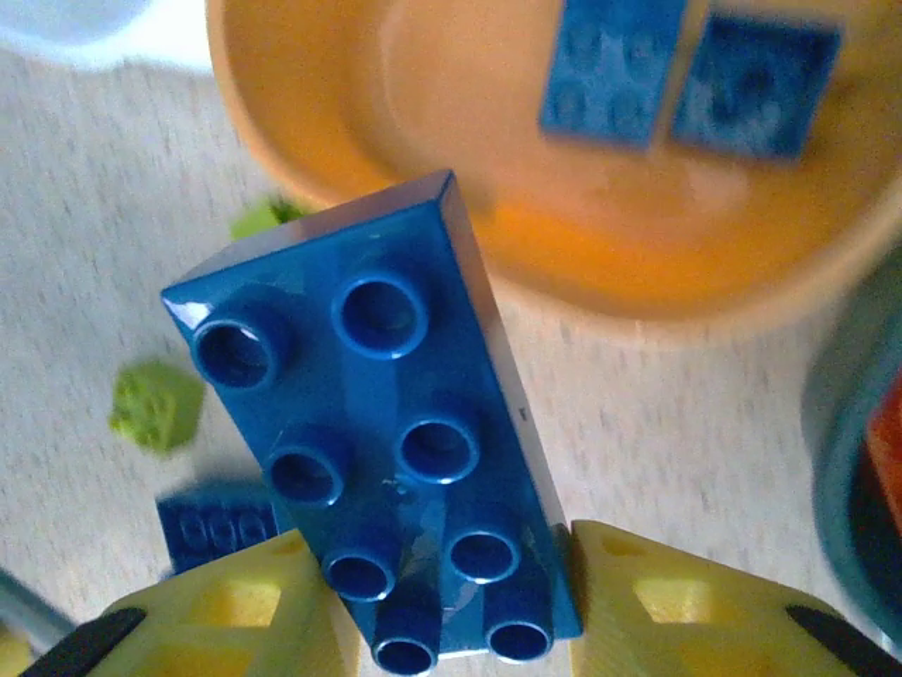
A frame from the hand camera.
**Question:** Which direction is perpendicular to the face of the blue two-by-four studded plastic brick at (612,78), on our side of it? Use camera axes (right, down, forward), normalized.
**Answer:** [-0.36, 0.18, -0.92]

